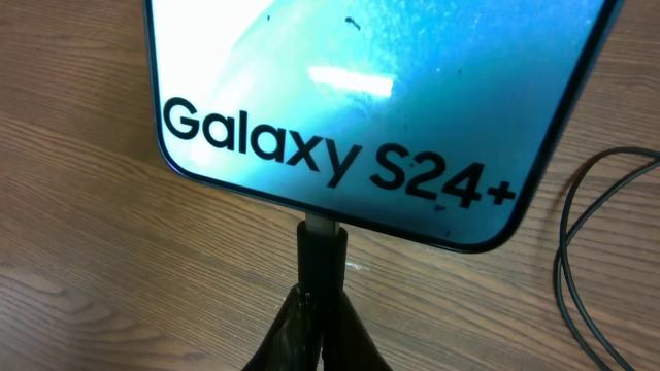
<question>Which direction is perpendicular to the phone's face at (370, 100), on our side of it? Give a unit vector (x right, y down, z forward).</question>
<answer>(-0.21, 0.40, -0.89)</answer>
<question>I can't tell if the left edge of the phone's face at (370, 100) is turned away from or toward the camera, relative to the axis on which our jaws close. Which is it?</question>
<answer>Away.</answer>
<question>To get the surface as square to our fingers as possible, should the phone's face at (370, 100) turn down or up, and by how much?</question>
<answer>0 deg.</answer>
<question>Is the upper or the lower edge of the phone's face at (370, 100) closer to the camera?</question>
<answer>Upper.</answer>
